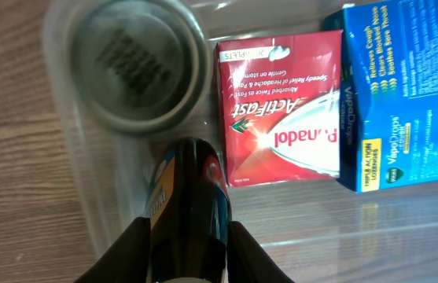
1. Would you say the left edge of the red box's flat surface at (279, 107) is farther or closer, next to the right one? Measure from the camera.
Closer.
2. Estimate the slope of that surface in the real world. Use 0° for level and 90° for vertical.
4 degrees.
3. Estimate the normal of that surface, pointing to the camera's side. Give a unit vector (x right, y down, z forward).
(0.09, 0.16, -0.98)
